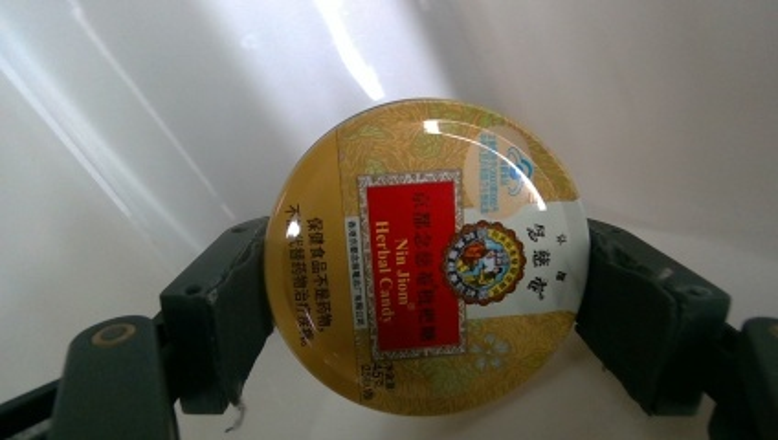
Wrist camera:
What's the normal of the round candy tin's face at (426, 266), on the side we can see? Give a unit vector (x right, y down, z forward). x=0.04, y=0.18, z=-0.98
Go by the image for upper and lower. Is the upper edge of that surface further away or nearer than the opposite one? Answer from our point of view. nearer
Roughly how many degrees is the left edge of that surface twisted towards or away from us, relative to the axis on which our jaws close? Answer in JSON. {"direction": "towards", "degrees": 2}
